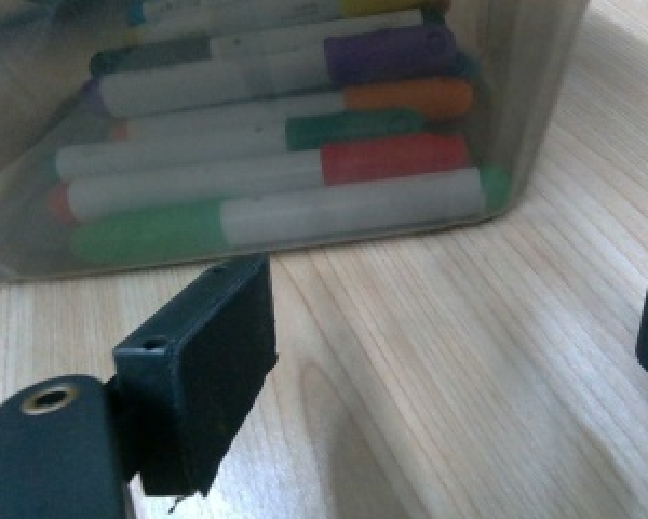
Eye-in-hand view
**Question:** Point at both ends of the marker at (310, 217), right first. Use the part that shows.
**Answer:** (511, 190) and (72, 249)

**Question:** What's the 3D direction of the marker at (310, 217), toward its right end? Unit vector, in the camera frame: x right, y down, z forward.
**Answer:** x=0.98, y=-0.14, z=-0.14

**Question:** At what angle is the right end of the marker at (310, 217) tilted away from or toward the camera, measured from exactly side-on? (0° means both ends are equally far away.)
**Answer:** Toward the camera by 10 degrees

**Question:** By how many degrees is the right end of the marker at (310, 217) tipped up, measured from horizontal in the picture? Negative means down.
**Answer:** 8

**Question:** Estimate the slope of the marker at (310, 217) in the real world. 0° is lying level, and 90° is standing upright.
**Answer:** 0 degrees

